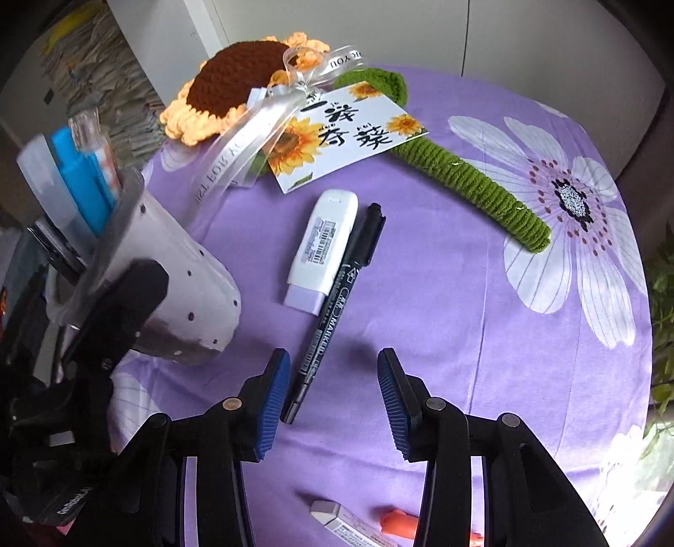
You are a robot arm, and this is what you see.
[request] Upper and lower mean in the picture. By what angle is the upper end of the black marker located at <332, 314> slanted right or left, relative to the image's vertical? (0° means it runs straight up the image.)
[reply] 24 degrees right
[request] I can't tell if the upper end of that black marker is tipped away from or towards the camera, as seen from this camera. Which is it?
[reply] away from the camera
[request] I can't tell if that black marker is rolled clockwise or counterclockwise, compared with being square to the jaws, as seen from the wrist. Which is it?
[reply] clockwise
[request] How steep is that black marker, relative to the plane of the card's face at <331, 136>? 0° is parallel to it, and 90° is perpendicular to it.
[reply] 2 degrees
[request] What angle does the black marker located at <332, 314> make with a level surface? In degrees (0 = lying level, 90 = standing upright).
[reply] 4 degrees
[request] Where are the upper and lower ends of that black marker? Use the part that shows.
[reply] <380, 204> and <283, 422>
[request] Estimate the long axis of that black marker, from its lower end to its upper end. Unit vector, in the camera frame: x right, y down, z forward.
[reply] x=0.40, y=-0.88, z=0.27
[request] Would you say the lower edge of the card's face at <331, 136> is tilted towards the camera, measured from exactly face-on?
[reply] yes
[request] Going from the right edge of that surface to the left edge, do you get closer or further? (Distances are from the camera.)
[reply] further
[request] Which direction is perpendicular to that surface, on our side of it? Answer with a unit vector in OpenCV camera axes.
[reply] x=-0.12, y=-0.30, z=-0.95
